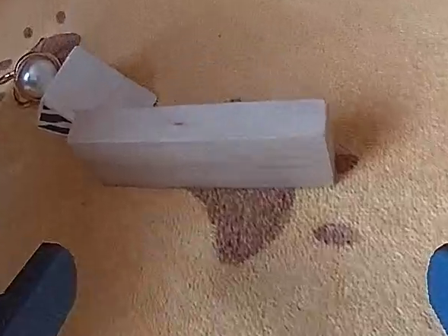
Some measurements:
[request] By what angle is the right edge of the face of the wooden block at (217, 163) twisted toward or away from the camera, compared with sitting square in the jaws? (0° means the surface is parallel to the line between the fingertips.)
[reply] 7 degrees toward the camera
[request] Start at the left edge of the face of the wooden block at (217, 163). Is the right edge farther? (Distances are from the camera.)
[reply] no
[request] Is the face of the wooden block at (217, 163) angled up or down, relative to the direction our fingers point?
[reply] down
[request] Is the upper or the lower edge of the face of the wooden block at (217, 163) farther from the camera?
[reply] the lower edge
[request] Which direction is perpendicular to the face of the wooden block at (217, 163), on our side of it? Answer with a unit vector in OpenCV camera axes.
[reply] (-0.16, 0.82, -0.55)
